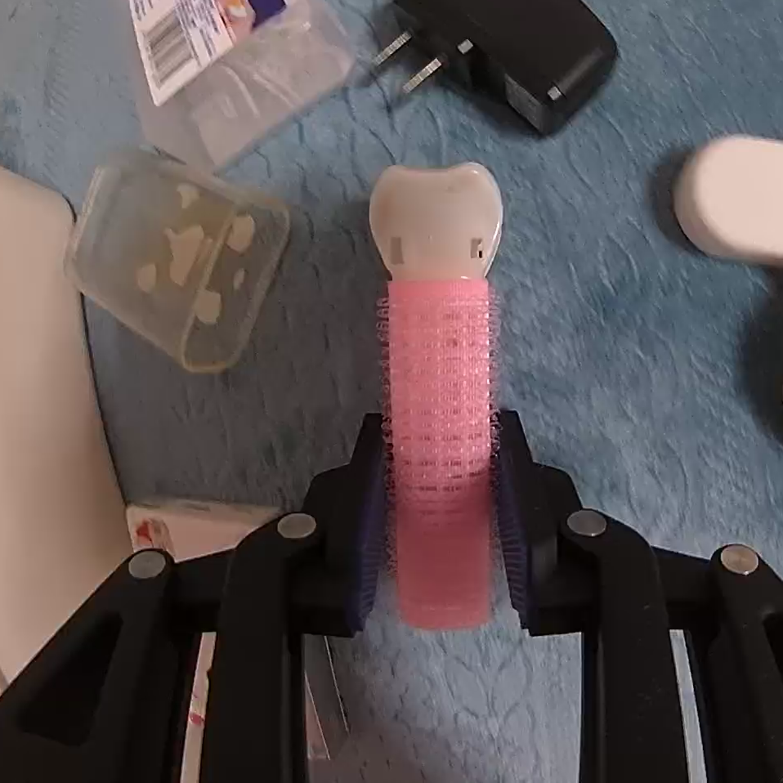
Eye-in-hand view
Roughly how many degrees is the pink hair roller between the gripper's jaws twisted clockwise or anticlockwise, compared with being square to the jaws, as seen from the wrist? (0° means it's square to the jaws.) anticlockwise by 1 degree
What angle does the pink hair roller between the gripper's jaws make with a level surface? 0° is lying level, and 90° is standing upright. 2 degrees
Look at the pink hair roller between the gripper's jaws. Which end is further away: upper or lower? the lower end
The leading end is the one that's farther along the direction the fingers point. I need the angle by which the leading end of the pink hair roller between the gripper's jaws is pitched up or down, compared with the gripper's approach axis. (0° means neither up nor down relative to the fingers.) up by 72 degrees
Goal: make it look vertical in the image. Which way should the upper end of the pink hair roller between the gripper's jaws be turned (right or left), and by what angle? 0 degrees
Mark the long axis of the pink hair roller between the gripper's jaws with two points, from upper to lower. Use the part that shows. (437, 164) and (441, 628)
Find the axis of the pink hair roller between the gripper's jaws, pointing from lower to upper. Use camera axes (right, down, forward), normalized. x=-0.01, y=-0.99, z=-0.13
